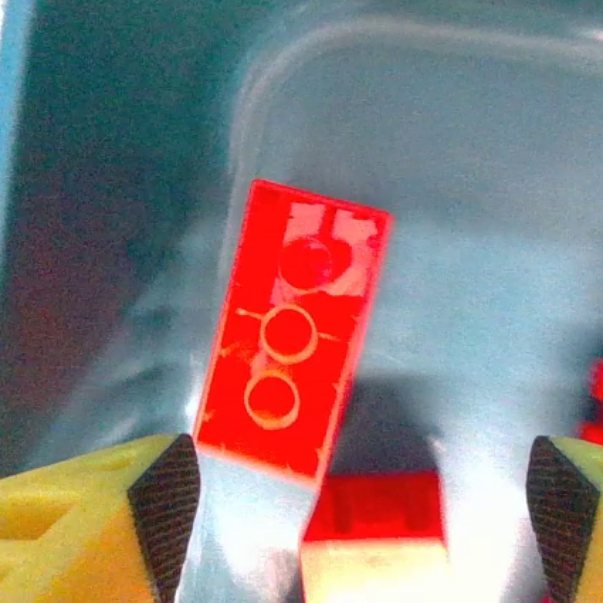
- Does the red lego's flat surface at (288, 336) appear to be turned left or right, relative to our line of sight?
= Left
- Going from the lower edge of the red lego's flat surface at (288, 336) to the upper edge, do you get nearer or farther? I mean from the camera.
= Nearer
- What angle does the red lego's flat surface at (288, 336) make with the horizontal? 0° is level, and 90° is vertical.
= 1 degree
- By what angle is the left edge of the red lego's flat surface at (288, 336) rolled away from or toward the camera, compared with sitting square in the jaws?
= 6 degrees away from the camera
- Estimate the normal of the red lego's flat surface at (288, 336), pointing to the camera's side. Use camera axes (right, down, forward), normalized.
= x=-0.21, y=0.13, z=-0.97
